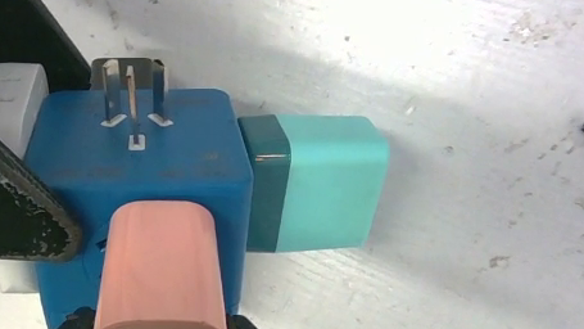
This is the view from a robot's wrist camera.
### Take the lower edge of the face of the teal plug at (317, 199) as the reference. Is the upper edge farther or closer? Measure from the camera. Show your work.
Normal (right, down, forward): [0.31, 0.41, -0.86]
Result: closer

